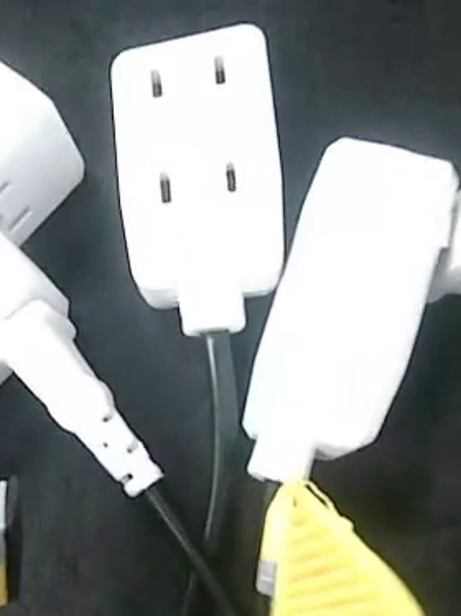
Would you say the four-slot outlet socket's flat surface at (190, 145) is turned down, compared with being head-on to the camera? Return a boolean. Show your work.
Normal (right, down, forward): (-0.01, -0.26, -0.97)
Result: False
